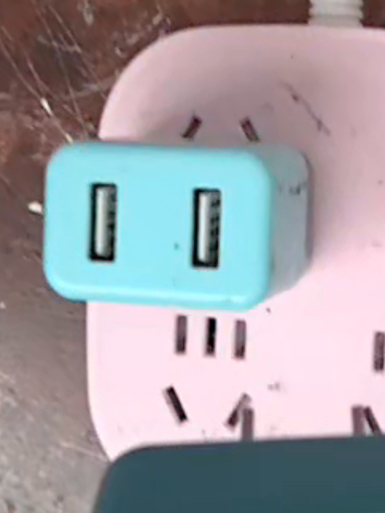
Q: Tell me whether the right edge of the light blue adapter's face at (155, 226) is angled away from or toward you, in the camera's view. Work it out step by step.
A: Normal (right, down, forward): (-0.25, 0.09, -0.96)
Result: toward me
